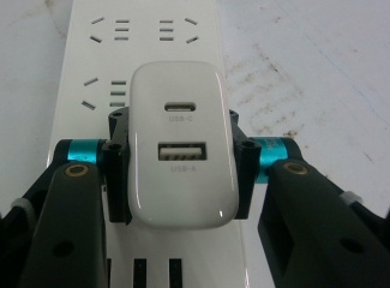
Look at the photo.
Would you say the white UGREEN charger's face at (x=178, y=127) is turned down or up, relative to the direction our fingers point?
up

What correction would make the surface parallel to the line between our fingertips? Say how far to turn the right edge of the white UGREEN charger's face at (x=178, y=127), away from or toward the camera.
turn it away from the camera by 1°

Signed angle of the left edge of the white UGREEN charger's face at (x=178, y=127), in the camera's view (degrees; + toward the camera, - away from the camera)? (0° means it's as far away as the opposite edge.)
6

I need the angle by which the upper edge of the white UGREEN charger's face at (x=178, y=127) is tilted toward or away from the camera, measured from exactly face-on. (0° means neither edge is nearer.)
away from the camera by 22°

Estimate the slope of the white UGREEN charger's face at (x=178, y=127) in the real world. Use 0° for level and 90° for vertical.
3°

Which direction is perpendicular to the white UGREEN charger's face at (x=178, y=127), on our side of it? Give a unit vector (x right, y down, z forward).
[0.15, -0.31, -0.94]

